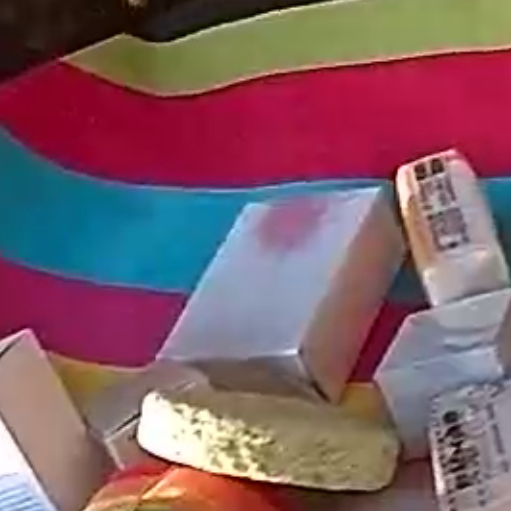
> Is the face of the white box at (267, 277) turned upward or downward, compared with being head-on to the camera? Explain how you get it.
Normal (right, down, forward): [-0.46, -0.71, -0.54]
Result: Upward
